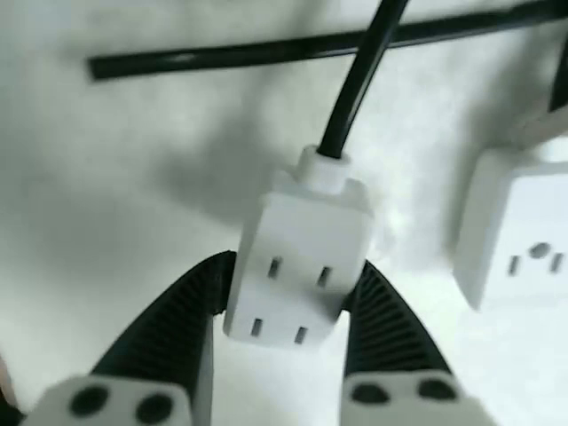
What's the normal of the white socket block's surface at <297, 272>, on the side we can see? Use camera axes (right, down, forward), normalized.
x=-0.04, y=0.49, z=-0.87

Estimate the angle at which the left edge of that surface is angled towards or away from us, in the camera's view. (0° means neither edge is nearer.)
Away by 1°.

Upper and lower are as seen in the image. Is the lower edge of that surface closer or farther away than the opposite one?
Farther away.

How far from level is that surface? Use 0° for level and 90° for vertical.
5°.

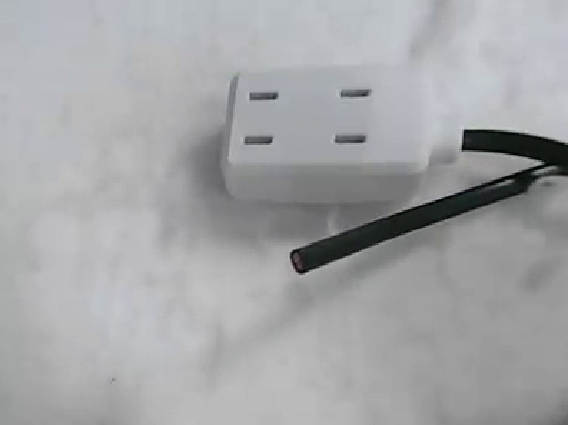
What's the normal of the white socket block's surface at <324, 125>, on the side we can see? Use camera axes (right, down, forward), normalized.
x=0.00, y=-0.35, z=-0.94

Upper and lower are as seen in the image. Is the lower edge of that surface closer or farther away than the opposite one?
Closer.

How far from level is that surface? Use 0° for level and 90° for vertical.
3°.

